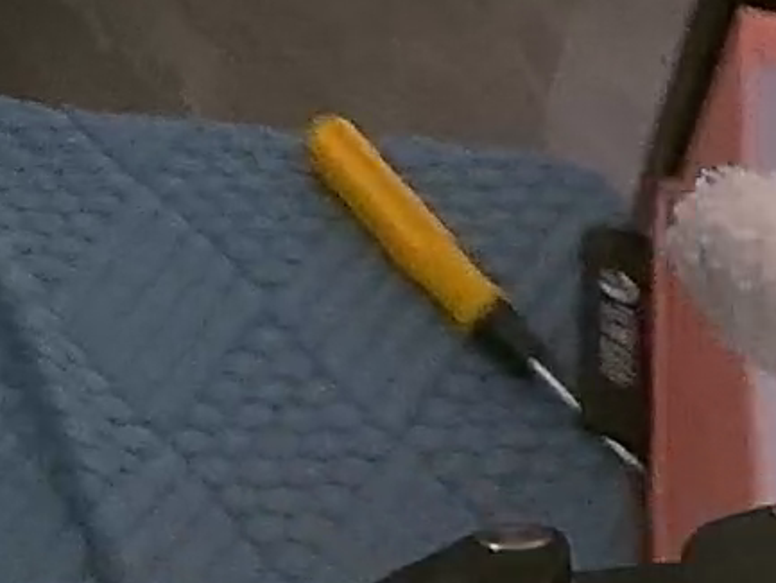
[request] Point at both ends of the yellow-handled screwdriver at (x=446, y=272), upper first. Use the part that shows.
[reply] (x=312, y=122) and (x=587, y=416)
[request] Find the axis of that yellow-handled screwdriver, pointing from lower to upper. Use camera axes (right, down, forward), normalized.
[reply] x=-0.65, y=-0.68, z=0.33
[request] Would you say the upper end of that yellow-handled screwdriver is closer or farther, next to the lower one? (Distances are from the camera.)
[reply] Farther
